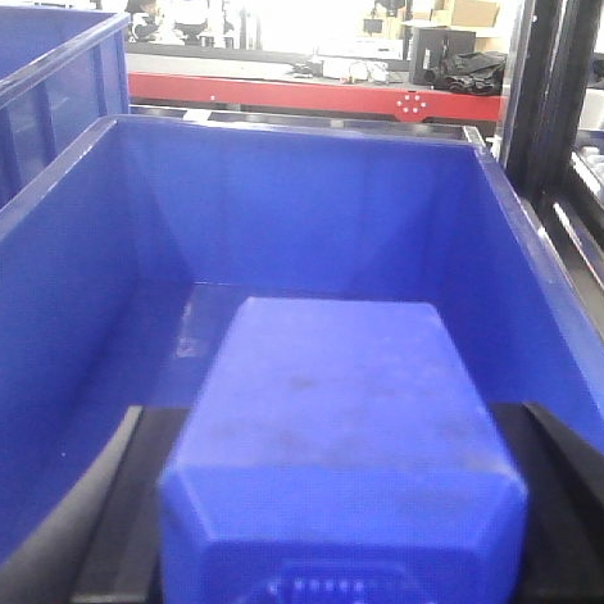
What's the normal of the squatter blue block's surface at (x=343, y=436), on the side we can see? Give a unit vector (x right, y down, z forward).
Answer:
[0.03, -0.92, -0.40]
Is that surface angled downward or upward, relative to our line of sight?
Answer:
Up.
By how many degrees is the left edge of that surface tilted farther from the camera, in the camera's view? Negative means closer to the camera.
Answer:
-6
